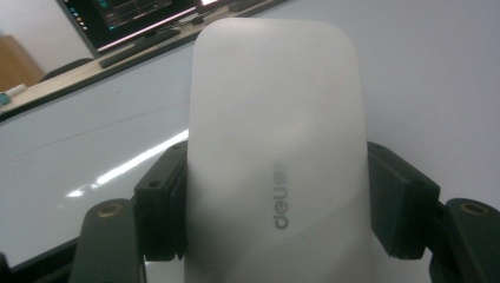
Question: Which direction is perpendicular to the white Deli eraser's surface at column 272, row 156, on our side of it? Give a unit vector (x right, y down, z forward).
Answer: (0.05, -0.18, -0.98)

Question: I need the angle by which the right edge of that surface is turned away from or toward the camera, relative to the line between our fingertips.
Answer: 3° away from the camera

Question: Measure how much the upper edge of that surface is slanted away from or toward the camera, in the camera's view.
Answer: 7° away from the camera

